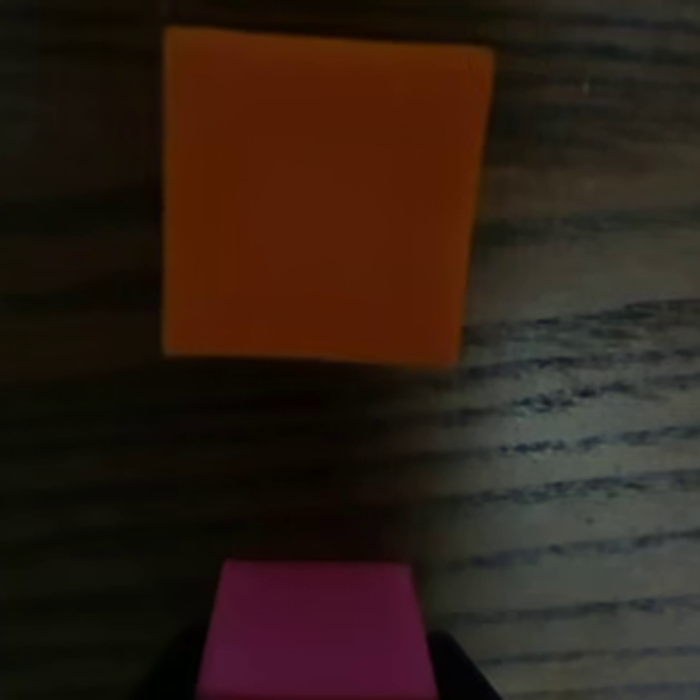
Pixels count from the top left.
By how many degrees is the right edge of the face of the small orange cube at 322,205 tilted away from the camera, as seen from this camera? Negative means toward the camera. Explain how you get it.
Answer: Normal (right, down, forward): x=0.10, y=0.26, z=-0.96
Result: 4
